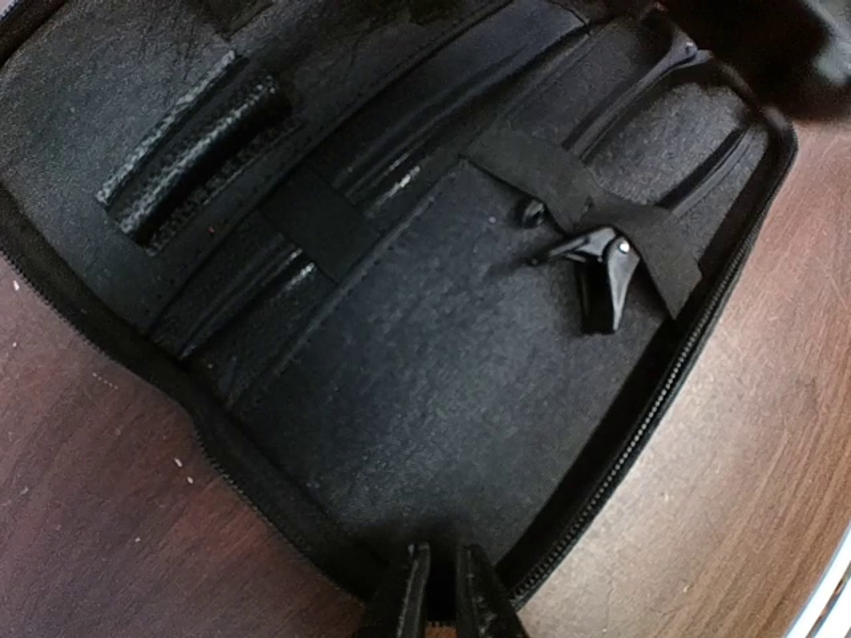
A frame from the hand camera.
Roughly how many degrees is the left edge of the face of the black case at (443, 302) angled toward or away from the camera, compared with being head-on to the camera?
Toward the camera by 6°.
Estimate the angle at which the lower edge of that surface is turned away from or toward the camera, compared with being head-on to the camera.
Toward the camera by 12°.
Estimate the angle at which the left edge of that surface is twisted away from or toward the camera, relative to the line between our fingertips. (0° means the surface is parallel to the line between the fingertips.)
Toward the camera by 6°.
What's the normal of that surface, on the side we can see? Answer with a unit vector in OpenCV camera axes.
x=0.07, y=-0.17, z=-0.98
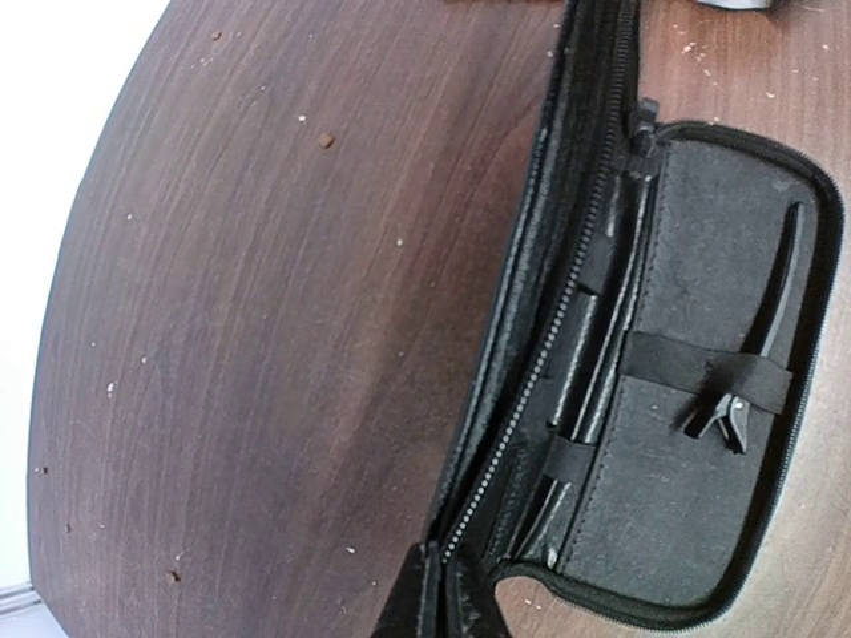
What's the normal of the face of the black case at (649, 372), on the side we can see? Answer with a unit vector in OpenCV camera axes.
x=-0.32, y=-0.08, z=-0.94
